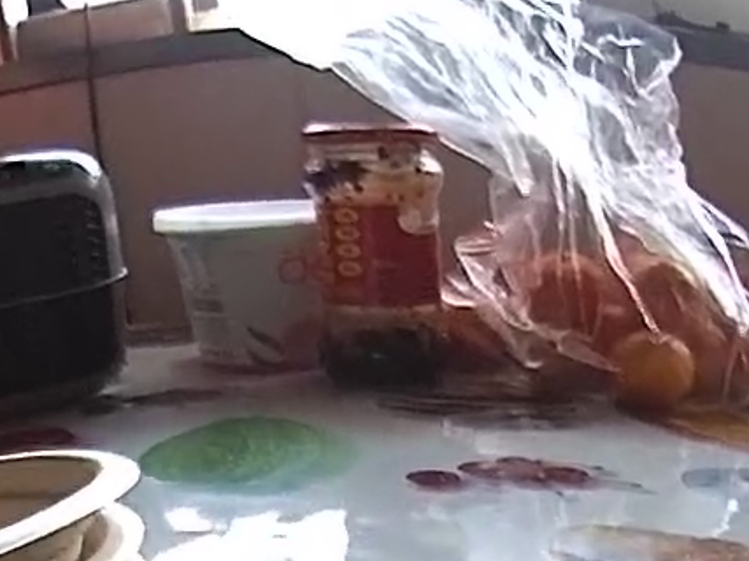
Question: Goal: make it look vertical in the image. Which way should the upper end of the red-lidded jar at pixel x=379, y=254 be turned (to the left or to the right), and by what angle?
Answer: turn it to the right by 2 deg

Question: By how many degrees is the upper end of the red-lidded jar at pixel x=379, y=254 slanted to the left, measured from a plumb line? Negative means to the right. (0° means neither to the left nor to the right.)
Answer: -3

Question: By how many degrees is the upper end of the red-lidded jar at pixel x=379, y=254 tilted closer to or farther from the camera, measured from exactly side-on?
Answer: closer to the camera by 6 deg

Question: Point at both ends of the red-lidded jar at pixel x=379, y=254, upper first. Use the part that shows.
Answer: x=374, y=122 and x=382, y=386

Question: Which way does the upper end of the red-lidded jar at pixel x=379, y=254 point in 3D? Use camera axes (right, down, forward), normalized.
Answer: (0.00, -0.99, -0.14)

